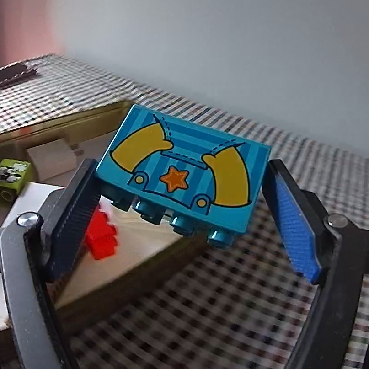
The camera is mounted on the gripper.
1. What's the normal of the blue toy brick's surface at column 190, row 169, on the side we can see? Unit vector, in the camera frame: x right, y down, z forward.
(0.02, -0.37, -0.93)
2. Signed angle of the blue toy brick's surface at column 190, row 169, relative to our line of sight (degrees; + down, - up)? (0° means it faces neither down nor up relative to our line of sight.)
-25
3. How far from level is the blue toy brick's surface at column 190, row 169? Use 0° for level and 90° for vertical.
27 degrees.
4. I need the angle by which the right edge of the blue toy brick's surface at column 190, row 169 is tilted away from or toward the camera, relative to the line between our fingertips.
0 degrees.
